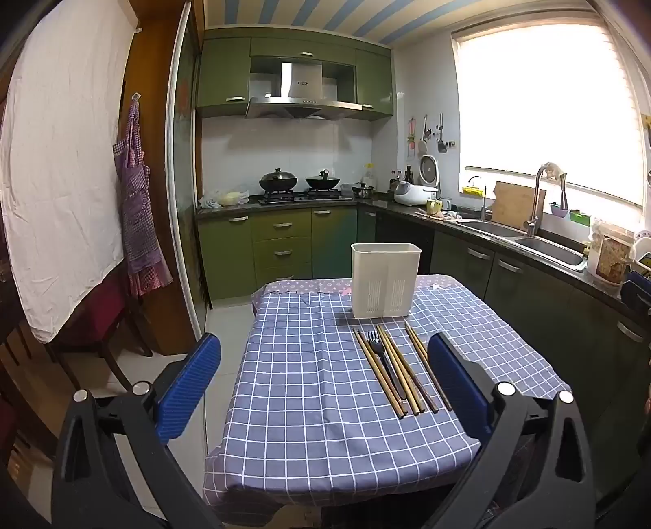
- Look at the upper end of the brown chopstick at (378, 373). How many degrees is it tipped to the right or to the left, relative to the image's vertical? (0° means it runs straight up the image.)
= 28 deg to the left
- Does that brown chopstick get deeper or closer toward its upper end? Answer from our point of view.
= deeper
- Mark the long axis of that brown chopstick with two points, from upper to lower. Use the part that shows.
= (354, 329) and (401, 418)
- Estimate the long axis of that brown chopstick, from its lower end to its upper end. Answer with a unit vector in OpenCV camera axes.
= x=-0.21, y=-0.35, z=0.91
